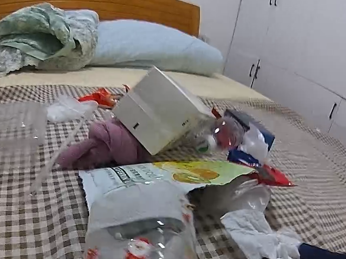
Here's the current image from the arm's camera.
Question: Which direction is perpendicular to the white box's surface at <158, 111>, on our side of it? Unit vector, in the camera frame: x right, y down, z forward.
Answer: (-0.27, 0.02, -0.96)

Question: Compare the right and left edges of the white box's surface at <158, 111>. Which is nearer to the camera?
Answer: The right edge

